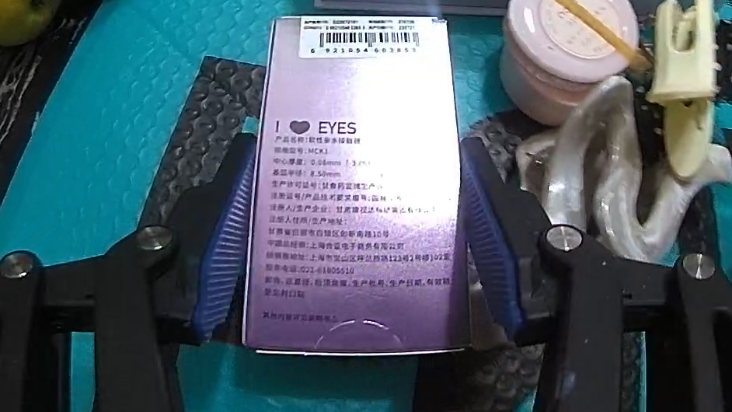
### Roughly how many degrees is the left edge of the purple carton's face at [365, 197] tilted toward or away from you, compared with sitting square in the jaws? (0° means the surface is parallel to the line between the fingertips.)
2° toward

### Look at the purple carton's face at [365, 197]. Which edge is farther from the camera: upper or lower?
Upper

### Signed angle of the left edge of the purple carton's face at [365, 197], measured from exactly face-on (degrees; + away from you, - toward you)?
-4

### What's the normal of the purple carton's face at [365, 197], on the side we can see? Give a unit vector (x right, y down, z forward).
(0.07, -0.21, -0.97)

